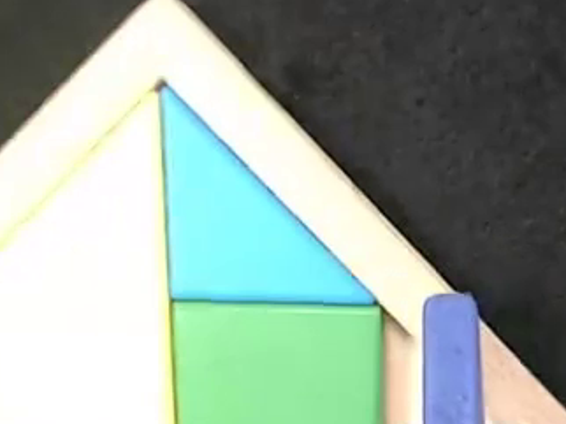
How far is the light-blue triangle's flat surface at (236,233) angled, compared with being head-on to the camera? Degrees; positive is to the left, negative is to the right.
14
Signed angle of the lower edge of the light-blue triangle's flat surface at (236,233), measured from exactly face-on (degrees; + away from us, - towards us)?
3
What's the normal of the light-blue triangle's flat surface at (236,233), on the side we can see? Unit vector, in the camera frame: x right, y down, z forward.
x=-0.19, y=0.02, z=-0.98
